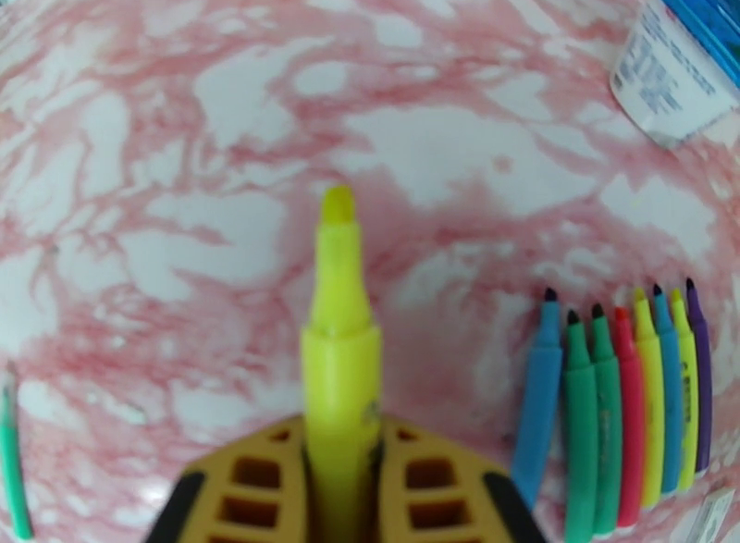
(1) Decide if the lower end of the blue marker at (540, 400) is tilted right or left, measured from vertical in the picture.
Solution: Left
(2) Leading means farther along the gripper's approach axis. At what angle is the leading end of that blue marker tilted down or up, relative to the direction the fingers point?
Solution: Up by 47°
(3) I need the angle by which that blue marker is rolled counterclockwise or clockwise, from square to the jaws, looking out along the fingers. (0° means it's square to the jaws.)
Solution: Clockwise by 12°
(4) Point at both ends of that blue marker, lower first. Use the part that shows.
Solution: (518, 508) and (551, 288)
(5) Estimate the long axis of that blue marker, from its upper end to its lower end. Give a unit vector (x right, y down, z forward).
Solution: [-0.13, 0.97, -0.21]
